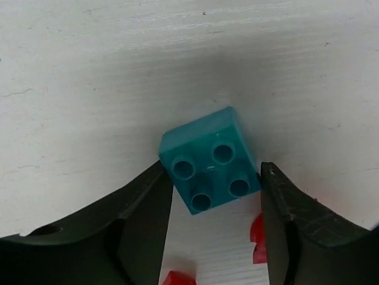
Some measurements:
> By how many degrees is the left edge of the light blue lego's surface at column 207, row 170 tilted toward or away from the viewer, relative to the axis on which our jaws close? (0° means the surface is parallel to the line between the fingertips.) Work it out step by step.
Normal (right, down, forward): [-0.10, 0.39, -0.91]
Line between the fingertips: [0.99, 0.00, -0.12]
Result: toward by 1°
